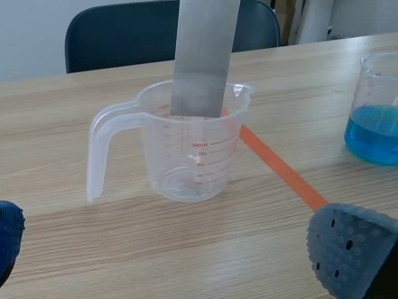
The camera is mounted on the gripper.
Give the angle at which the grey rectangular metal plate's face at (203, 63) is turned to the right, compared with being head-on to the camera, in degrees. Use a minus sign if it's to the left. 1
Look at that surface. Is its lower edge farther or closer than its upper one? farther
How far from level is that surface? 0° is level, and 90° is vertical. 84 degrees
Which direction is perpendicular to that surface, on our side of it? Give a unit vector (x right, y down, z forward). (0.01, 0.58, -0.81)
